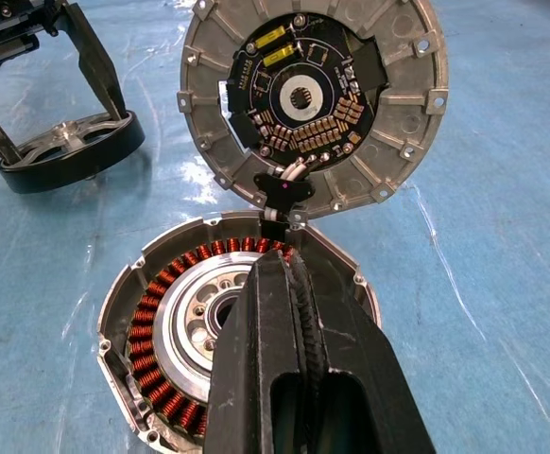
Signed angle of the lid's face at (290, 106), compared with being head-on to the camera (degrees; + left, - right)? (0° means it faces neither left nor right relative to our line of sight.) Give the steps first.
Normal (right, down, forward): [-0.32, 0.53, -0.79]
Result: 17
